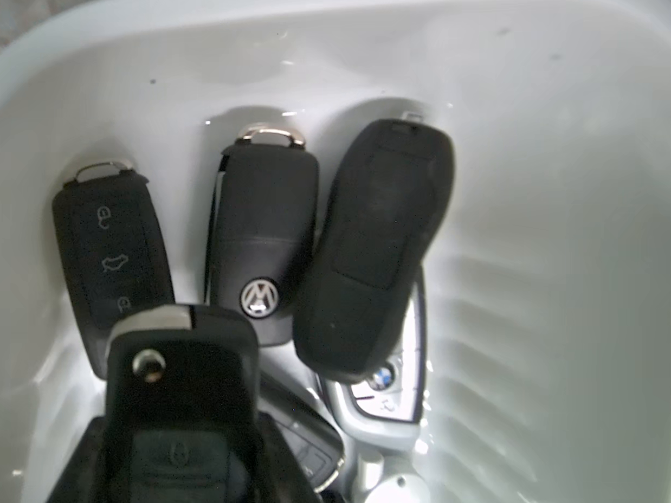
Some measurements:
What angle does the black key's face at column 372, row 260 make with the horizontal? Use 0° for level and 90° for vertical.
18 degrees
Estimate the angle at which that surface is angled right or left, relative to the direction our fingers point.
left by 12 degrees
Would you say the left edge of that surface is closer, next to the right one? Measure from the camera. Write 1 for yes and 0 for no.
1
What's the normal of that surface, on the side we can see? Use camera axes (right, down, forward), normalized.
(0.22, 0.06, -0.97)
